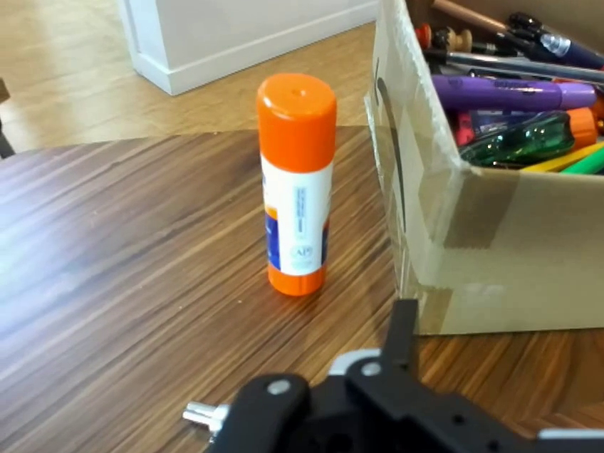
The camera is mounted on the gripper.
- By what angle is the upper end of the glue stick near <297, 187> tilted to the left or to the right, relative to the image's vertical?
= 0 degrees.
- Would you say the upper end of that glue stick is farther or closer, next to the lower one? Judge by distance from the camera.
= Closer.
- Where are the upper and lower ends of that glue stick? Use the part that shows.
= <297, 74> and <297, 295>
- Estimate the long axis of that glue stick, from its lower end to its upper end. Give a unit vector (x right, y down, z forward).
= x=0.01, y=-0.69, z=-0.72
